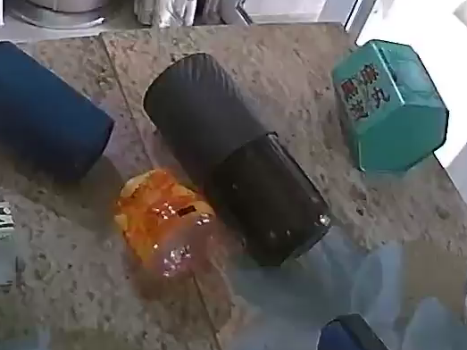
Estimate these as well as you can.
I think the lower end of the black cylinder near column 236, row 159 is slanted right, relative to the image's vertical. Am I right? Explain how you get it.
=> Ends: lower column 300, row 254; upper column 170, row 66
Result: yes
